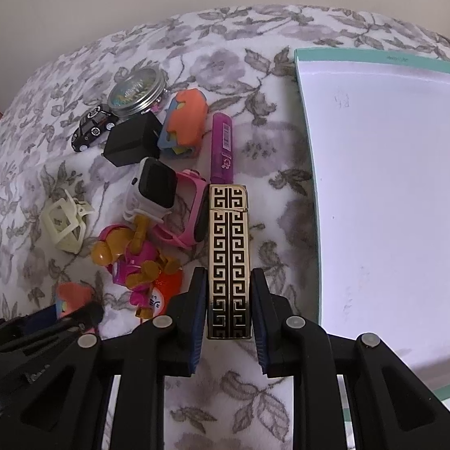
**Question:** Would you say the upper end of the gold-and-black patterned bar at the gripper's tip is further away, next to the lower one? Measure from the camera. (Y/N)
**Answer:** Y

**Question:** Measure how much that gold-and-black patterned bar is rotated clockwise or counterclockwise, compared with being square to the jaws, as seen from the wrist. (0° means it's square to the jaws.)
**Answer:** 0°

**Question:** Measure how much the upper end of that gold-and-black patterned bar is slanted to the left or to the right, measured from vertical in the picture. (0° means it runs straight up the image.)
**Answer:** 0°

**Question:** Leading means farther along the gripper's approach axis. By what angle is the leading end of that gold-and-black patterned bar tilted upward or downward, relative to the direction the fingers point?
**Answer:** 48° up

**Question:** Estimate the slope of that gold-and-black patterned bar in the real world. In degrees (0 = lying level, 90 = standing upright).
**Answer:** 6°

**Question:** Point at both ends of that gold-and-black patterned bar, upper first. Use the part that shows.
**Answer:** (228, 184) and (229, 338)

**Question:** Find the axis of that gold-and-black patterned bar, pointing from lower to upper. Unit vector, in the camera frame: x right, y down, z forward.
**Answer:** [0.00, -0.91, 0.41]

